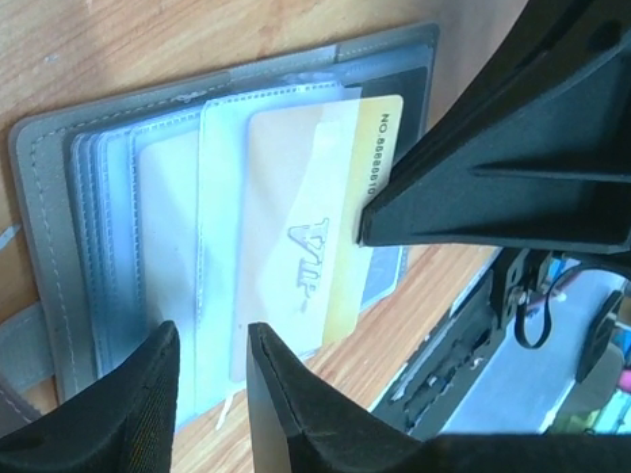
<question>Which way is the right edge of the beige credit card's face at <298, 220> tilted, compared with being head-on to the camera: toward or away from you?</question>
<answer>away from me</answer>
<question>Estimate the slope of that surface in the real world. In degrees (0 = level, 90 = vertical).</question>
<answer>9 degrees</answer>
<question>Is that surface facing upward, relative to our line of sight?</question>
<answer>no</answer>
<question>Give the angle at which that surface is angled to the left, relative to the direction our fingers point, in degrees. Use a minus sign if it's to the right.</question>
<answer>-37</answer>
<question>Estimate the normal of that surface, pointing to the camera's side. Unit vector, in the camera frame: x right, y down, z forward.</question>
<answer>x=0.68, y=0.37, z=-0.63</answer>
